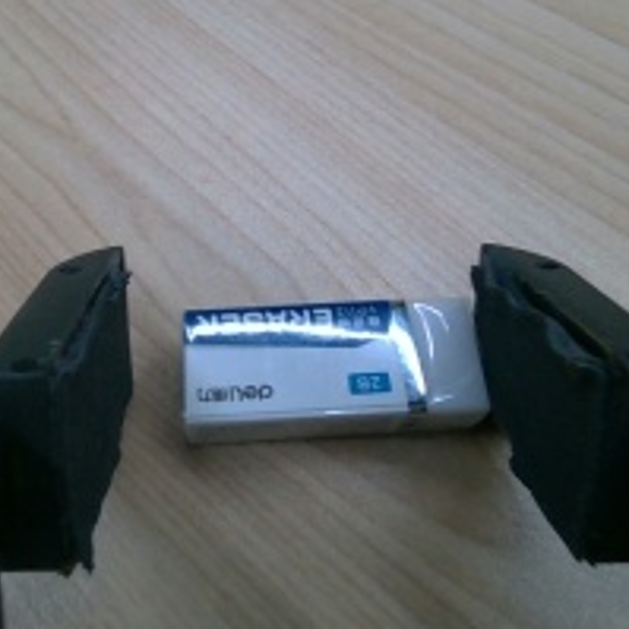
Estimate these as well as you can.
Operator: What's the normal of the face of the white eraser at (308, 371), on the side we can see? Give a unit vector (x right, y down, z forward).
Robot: (0.10, -0.38, -0.92)
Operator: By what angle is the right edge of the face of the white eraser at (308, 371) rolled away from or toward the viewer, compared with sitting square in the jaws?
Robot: 0°
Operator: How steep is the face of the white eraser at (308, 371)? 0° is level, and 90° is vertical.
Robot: 3°
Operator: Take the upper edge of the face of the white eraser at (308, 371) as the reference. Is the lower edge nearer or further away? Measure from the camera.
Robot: Nearer
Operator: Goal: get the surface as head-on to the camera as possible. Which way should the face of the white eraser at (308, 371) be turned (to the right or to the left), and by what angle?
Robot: Turn it 6° left
